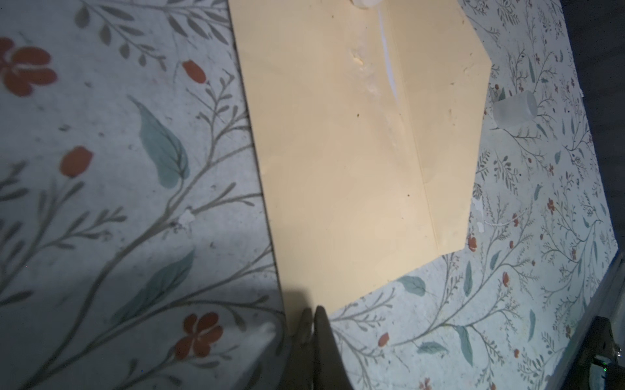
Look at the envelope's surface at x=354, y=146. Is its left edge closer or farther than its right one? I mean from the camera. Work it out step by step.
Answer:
Normal (right, down, forward): [0.46, -0.10, -0.88]
Result: closer
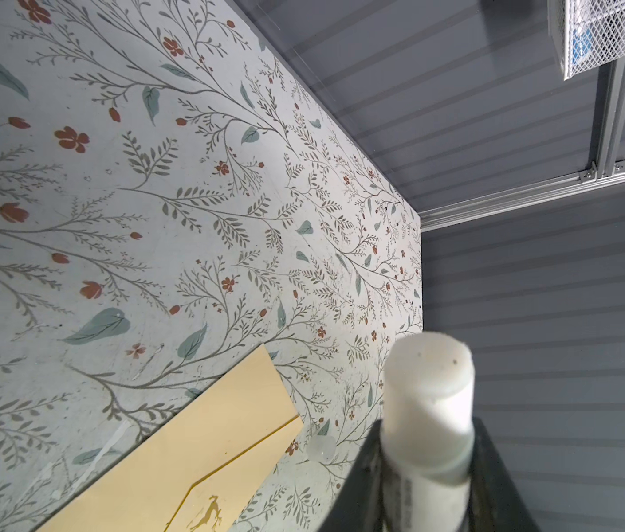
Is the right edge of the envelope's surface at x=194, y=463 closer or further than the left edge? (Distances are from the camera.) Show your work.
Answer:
Normal (right, down, forward): [0.73, -0.17, -0.67]
Result: further
